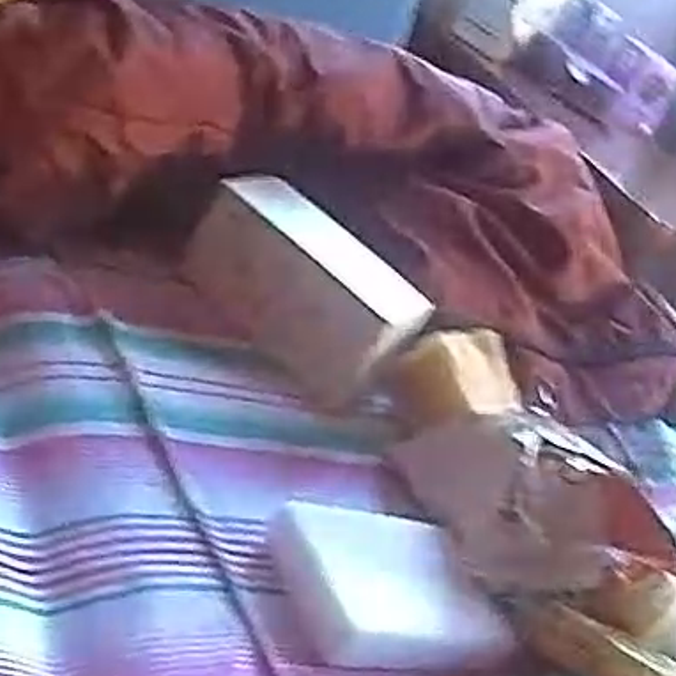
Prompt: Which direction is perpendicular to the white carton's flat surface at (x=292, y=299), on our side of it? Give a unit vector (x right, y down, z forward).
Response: x=-0.42, y=0.17, z=-0.89

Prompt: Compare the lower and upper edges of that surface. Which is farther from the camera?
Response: lower

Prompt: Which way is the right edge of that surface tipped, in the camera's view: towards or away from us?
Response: towards

